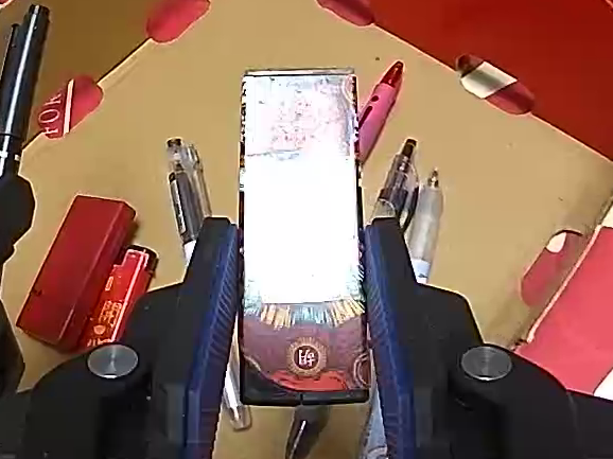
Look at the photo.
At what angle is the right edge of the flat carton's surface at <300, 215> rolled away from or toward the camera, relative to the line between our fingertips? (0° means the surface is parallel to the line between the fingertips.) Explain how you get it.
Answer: Normal (right, down, forward): [0.00, -0.24, -0.97]
Line between the fingertips: [1.00, 0.00, 0.01]
Result: 1 degree toward.
